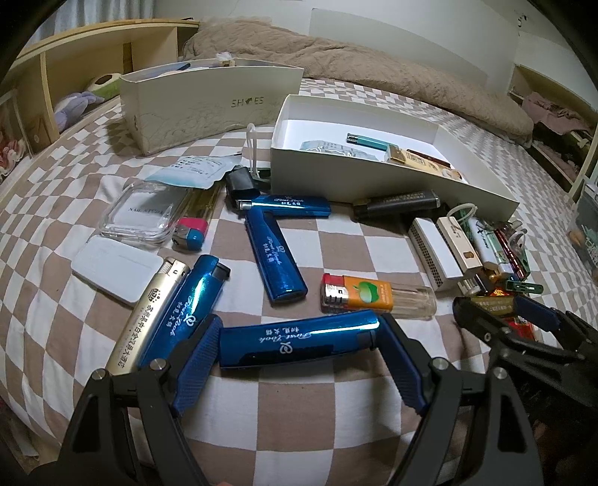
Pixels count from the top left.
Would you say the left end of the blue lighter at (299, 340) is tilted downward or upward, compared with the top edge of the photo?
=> Down
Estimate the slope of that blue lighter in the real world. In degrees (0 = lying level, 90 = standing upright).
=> 8°
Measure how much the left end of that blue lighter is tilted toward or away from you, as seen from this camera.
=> Toward by 4°
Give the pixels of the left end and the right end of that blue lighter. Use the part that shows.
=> (218, 351) and (379, 322)
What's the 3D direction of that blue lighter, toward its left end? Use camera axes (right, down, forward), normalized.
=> (-0.98, 0.14, -0.12)
